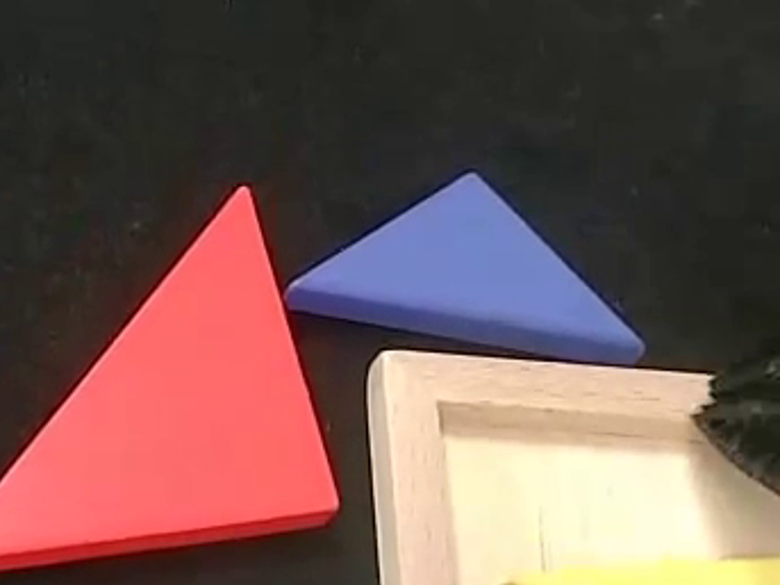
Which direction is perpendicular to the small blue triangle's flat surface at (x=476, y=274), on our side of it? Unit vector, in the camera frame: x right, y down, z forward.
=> (0.34, -0.55, -0.76)
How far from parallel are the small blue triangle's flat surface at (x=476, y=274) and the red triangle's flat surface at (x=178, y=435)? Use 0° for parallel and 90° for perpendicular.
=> 3 degrees
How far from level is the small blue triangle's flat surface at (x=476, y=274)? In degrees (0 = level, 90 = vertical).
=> 0 degrees
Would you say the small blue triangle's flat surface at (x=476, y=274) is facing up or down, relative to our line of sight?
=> up
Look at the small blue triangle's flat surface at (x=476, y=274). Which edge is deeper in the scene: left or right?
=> the right edge
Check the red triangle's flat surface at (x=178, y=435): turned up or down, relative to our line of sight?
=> up
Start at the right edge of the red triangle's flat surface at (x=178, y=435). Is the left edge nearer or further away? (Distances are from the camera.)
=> nearer
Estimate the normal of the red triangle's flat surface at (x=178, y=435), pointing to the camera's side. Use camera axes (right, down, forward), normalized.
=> (0.34, -0.51, -0.79)
